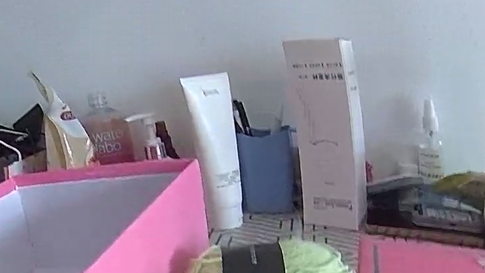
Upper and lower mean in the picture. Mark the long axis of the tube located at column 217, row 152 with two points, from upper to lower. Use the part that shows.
column 203, row 75 and column 227, row 230
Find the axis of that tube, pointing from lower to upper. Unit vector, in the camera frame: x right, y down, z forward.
x=-0.12, y=-0.99, z=-0.10
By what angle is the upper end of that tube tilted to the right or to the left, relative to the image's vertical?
9 deg to the left
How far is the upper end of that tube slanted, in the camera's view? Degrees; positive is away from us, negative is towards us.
-7
